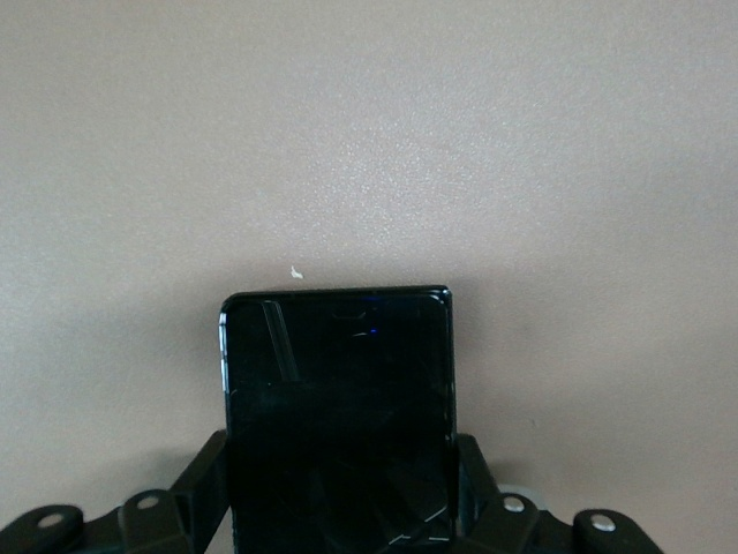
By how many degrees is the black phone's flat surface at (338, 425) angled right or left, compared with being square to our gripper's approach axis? Right by 1 deg
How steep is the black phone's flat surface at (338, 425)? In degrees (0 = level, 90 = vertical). 1 deg
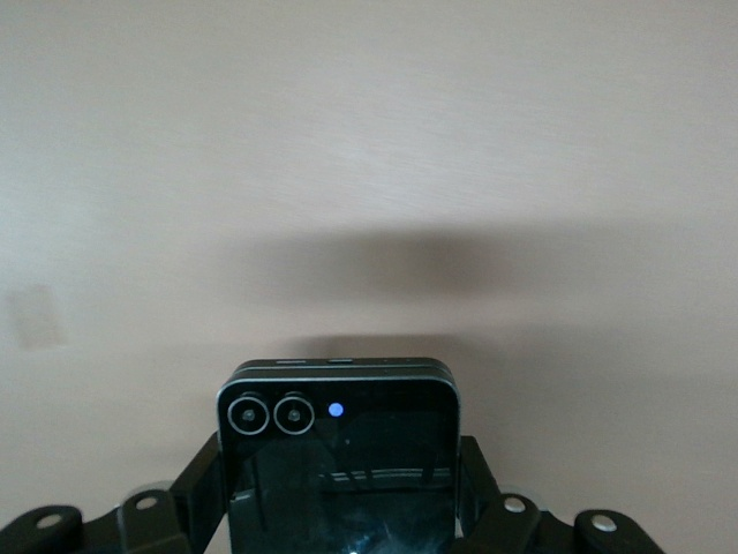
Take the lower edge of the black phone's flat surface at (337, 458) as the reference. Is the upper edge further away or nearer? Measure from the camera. Nearer
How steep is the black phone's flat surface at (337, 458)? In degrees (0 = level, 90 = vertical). 7 deg
